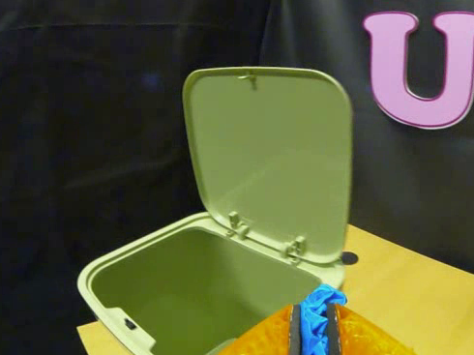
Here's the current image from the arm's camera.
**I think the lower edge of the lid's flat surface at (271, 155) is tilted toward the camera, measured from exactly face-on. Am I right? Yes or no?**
No.

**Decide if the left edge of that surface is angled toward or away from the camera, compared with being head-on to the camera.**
Away.

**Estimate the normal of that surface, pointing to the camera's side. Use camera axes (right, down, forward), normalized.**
x=-0.70, y=0.38, z=-0.60

